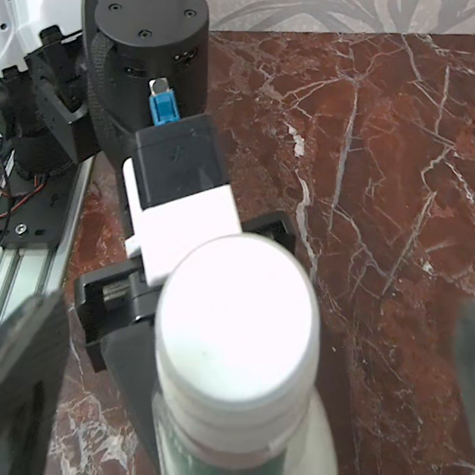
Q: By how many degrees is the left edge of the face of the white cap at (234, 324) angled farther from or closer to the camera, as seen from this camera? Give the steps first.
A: Normal (right, down, forward): [-0.06, -0.47, -0.88]
Result: Farther from the camera by 4 deg.
